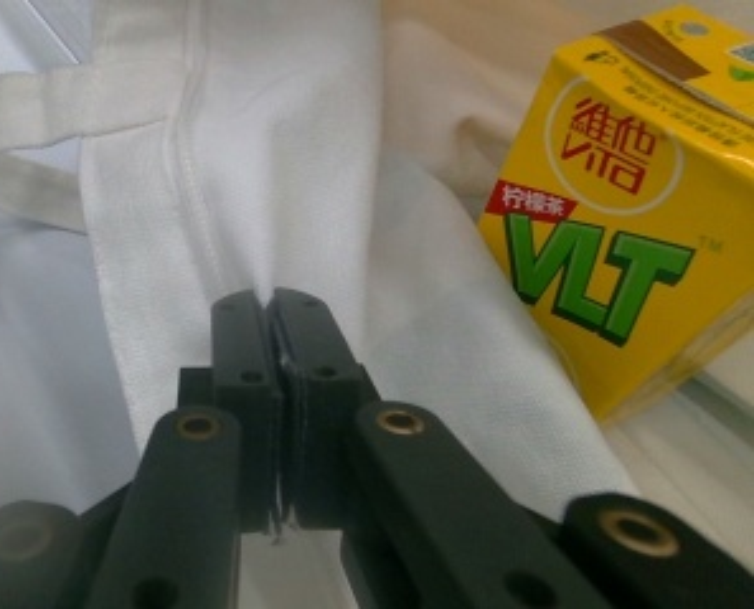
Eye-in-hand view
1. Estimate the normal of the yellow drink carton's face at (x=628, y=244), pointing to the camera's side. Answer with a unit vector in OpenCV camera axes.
(-0.78, 0.24, -0.58)
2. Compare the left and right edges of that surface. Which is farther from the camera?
Left.
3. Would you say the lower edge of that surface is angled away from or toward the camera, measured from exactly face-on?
Away.
